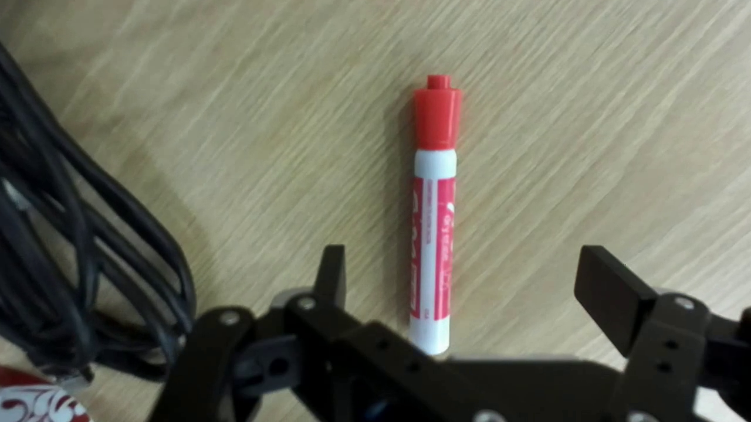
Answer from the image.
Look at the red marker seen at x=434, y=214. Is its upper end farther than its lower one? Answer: No
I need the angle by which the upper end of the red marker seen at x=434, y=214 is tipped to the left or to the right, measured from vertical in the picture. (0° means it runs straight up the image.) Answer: To the right by 3 deg
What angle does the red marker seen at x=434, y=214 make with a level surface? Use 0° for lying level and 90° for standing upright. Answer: 1 deg
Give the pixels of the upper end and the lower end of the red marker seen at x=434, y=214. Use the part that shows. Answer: x=441, y=75 and x=428, y=354
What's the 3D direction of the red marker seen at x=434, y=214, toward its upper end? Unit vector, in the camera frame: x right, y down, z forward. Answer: [0.00, -0.95, -0.30]
